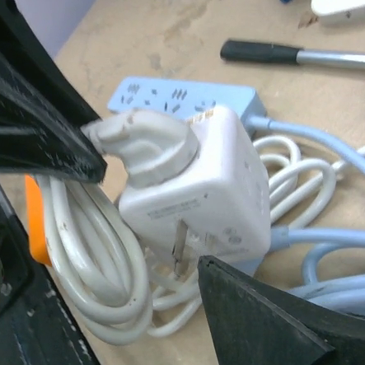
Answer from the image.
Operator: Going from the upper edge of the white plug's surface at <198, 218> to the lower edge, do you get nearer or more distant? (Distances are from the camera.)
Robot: more distant
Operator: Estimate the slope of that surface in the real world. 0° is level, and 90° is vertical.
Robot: 74°
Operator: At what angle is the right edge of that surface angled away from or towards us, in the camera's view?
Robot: 1° towards
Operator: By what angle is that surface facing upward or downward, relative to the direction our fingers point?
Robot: 3° up
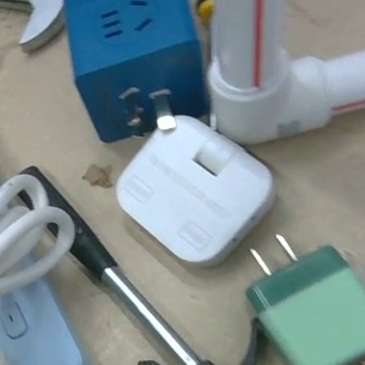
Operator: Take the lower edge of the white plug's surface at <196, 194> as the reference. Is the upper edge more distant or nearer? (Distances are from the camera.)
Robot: more distant
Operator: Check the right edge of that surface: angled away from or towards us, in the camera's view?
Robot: towards
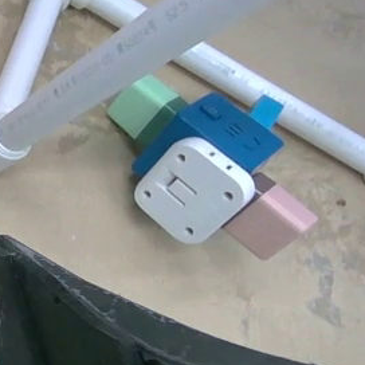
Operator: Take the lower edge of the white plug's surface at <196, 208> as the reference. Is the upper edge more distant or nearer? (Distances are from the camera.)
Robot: nearer
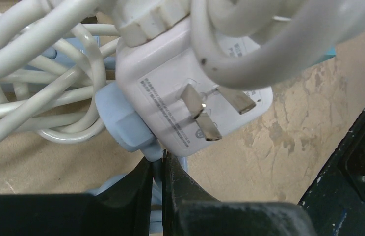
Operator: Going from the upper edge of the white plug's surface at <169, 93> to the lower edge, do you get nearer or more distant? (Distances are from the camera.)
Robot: more distant
